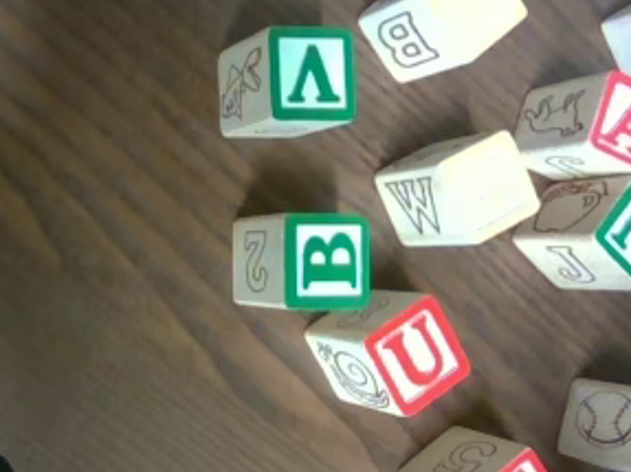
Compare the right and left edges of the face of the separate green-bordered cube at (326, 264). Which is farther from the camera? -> Right
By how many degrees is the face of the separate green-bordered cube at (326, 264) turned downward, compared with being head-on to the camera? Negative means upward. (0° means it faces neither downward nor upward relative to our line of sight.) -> 0
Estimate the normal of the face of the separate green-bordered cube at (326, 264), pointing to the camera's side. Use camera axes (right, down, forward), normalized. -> x=0.57, y=-0.04, z=-0.82
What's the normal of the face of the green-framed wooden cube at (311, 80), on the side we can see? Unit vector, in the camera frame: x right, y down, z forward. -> x=0.58, y=-0.03, z=-0.81
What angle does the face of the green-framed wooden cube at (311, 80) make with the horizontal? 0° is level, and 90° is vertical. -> 1 deg
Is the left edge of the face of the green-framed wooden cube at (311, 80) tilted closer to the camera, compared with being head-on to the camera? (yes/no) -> Yes
